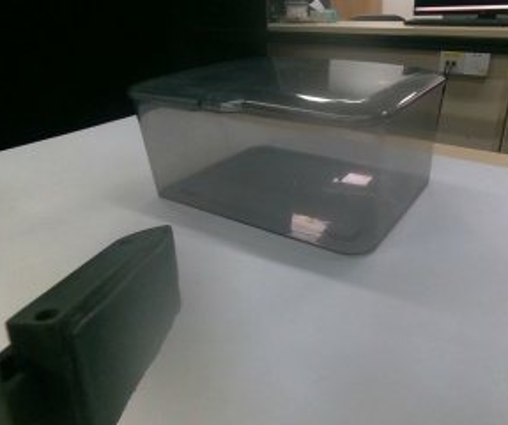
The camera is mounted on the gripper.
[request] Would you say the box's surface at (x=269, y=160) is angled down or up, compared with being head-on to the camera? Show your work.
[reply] Normal (right, down, forward): (-0.63, 0.44, -0.64)
Result: down
